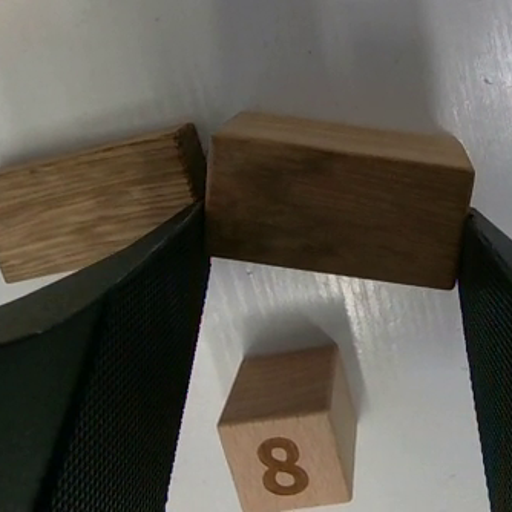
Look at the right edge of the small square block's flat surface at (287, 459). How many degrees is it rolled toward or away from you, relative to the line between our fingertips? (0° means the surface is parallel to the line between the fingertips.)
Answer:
toward me by 2°
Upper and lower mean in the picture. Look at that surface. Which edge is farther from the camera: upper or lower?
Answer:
the lower edge
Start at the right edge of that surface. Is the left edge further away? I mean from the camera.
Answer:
yep
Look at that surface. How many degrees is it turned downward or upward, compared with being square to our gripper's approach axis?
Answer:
upward by 36°
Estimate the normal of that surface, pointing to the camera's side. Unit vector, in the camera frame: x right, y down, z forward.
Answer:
x=-0.20, y=0.42, z=-0.89
